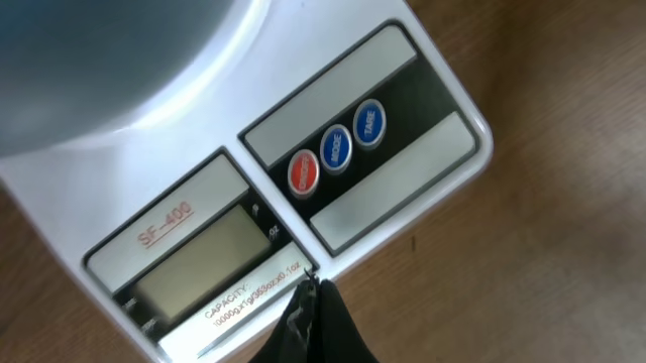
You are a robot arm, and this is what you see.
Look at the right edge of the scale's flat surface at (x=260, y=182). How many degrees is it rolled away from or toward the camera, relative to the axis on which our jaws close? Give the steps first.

Normal (right, down, forward): (0.02, 0.11, -0.99)
Line between the fingertips: (1.00, 0.01, 0.00)
Result: 1° away from the camera

